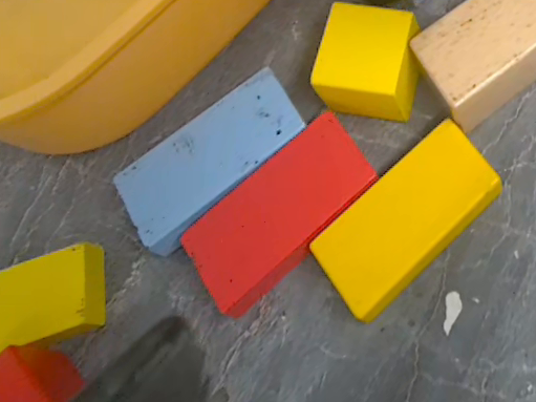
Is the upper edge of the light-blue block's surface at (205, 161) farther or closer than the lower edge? Farther.
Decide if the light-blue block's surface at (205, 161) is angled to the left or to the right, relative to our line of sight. Left.
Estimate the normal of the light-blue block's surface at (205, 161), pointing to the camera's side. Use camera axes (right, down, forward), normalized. [-0.32, -0.22, -0.92]
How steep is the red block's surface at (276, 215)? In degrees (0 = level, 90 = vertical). 1°.
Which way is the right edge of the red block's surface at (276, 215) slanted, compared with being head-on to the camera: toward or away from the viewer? Toward.
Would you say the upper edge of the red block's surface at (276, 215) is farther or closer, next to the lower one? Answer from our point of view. Farther.
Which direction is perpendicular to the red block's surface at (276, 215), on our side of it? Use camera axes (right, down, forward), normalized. [-0.32, -0.22, -0.92]
